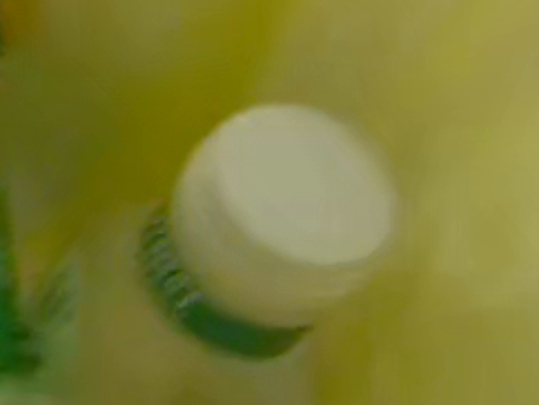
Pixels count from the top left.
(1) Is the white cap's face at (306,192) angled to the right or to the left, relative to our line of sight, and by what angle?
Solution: to the right by 16°
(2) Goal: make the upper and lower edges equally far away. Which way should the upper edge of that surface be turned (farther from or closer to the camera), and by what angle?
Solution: turn it closer to the camera by 30°
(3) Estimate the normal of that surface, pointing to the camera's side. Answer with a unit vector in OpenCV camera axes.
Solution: x=0.23, y=-0.47, z=-0.85
